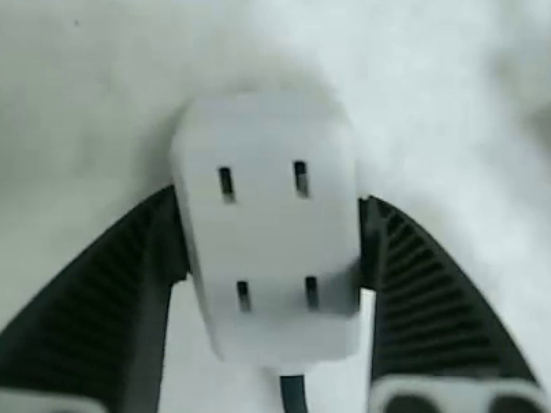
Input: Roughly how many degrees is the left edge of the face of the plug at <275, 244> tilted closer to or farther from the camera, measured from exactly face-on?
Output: 2° farther
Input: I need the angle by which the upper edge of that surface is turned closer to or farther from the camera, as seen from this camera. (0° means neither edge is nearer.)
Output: 36° closer
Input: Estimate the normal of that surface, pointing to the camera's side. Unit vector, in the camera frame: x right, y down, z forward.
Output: [-0.02, 0.54, -0.84]
